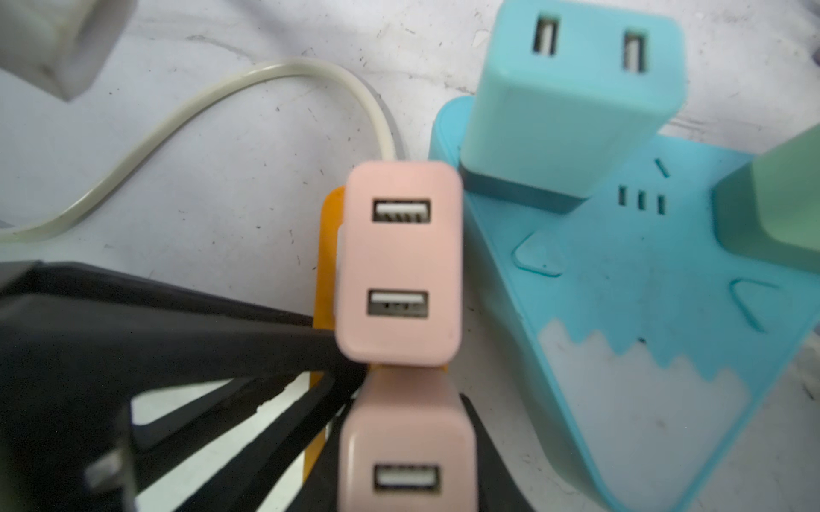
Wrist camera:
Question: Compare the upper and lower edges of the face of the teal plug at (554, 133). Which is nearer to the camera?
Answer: upper

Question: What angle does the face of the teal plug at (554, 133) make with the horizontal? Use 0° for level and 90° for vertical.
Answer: 77 degrees

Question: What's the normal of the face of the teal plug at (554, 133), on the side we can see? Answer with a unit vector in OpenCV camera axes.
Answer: x=-0.28, y=0.91, z=-0.32

